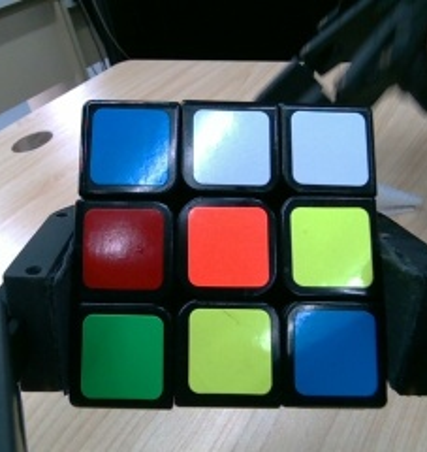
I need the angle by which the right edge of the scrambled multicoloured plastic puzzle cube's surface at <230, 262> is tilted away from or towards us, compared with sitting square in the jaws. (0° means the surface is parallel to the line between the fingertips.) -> Towards by 1 degree.
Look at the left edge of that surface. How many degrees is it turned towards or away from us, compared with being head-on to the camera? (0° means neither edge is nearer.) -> Towards by 7 degrees.
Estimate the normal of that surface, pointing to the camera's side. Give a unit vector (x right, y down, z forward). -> (0.08, -0.16, -0.98)
